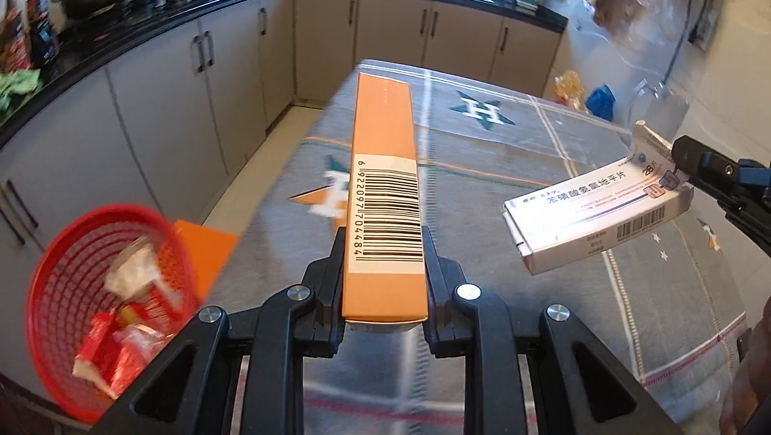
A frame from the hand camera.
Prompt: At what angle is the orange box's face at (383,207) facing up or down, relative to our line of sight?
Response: 27° up.

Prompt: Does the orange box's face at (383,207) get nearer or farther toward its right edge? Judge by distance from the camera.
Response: Farther.

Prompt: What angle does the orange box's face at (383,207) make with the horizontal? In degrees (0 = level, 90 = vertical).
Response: 14°.

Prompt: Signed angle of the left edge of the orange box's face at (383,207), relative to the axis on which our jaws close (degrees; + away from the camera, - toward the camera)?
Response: -8

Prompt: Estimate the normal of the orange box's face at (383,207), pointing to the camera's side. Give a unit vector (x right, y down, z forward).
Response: (0.16, -0.43, -0.89)

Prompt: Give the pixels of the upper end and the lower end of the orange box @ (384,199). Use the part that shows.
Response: (384,73) and (384,324)

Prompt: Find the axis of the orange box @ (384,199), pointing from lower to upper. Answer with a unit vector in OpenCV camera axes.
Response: (0.00, -0.90, 0.43)

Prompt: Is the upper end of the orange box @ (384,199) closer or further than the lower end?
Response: Further.

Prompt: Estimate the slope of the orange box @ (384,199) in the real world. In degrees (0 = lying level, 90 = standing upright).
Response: 14°.

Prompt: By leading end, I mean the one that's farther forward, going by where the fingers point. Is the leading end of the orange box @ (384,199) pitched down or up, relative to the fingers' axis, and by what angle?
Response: 38° up.

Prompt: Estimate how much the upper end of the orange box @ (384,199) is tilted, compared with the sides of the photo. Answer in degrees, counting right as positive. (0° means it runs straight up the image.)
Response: 0

